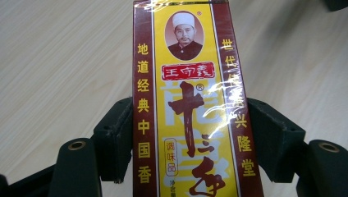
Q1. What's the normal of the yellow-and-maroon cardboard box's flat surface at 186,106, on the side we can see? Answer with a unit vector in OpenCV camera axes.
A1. (0.01, -0.27, -0.96)

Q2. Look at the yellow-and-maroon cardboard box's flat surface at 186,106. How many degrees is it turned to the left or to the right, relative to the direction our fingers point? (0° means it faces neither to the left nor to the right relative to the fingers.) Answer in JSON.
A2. {"direction": "right", "degrees": 1}

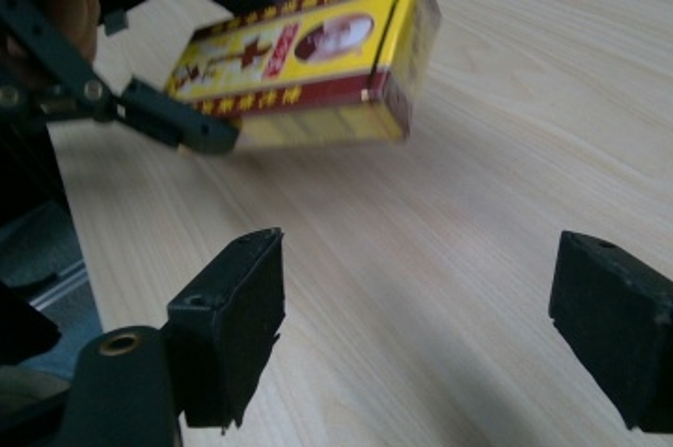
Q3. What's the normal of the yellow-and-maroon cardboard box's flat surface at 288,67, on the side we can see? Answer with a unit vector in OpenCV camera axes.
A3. (-0.52, -0.41, -0.75)

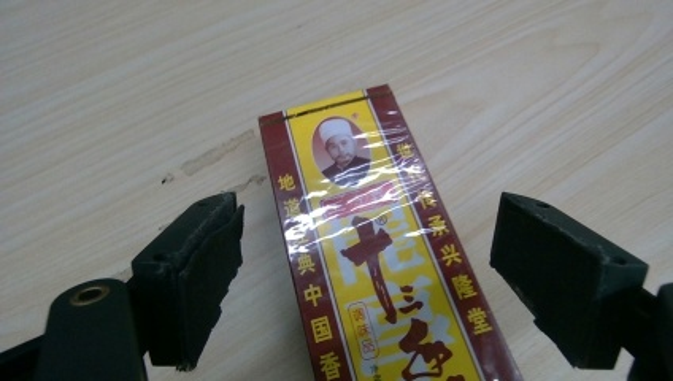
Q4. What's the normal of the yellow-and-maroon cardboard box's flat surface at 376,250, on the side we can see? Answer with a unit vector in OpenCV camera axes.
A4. (-0.07, -0.39, -0.92)

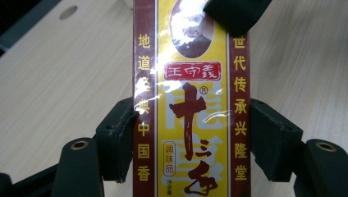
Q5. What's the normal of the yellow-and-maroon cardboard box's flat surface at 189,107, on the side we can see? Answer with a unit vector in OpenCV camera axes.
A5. (-0.02, -0.08, -1.00)

